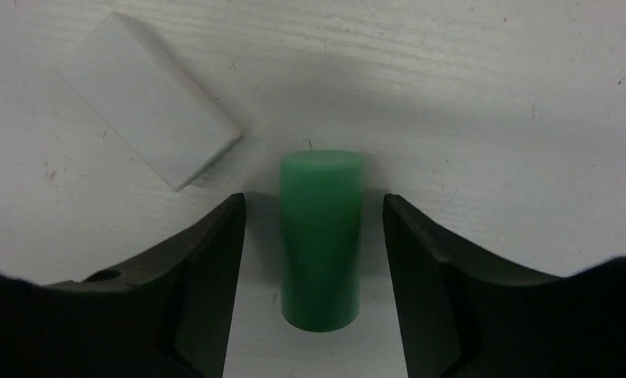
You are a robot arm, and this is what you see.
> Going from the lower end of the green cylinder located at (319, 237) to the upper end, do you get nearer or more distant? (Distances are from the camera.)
nearer
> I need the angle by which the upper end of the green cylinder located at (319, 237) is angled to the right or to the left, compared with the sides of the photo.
left by 1°
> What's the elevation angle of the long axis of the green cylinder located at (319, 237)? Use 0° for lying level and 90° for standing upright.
0°
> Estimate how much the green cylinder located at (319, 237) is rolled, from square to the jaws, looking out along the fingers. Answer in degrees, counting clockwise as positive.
-2
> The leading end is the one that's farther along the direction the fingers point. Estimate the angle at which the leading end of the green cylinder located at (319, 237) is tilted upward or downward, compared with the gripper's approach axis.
up by 50°
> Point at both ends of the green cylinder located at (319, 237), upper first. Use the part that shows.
(317, 151) and (321, 331)
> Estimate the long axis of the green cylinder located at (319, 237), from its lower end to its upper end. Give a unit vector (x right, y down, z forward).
(-0.02, -0.96, -0.27)
